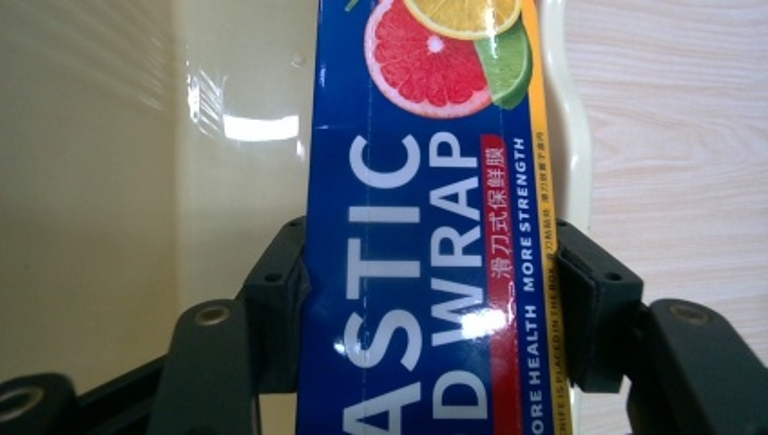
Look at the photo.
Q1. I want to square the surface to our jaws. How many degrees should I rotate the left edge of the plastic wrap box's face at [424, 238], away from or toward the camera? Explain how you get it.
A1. Normal (right, down, forward): [0.04, -0.21, -0.98]
Line between the fingertips: [1.00, 0.00, 0.00]
Result: Turn it away from the camera by 2 deg.

